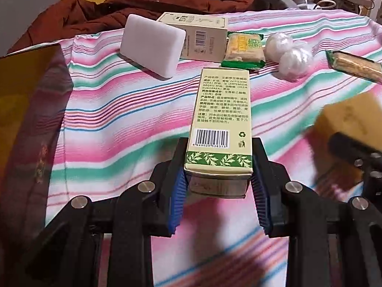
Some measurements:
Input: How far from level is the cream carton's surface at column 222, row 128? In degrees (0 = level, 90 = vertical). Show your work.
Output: Normal (right, down, forward): (-0.08, -0.51, -0.85)
Up: (-0.02, -0.66, -0.75)
Result: 11 deg
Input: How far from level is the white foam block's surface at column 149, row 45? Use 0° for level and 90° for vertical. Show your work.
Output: Normal (right, down, forward): (-0.56, 0.28, -0.78)
Up: (-0.02, -0.66, -0.75)
Result: 65 deg
